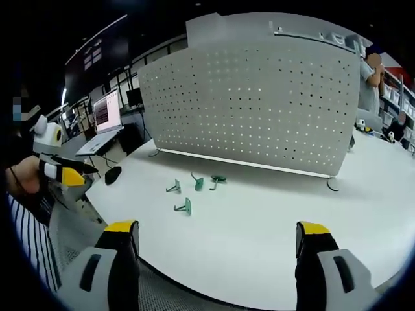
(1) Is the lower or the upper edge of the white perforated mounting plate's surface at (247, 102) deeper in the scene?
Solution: lower
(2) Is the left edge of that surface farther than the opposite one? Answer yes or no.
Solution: yes
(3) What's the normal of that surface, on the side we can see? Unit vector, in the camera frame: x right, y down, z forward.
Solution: (-0.46, 0.52, -0.72)
